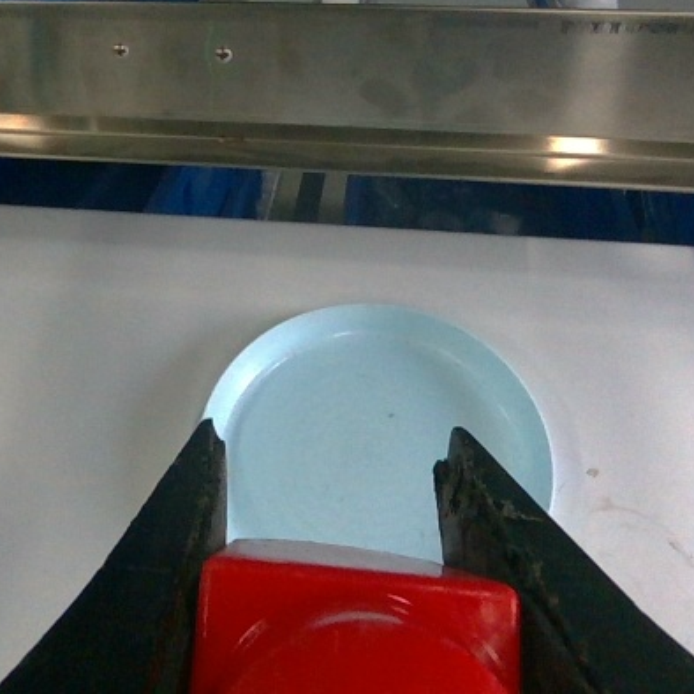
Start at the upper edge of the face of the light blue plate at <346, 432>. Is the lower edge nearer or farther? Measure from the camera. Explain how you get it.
Normal (right, down, forward): x=0.04, y=-0.58, z=-0.81
Result: Nearer

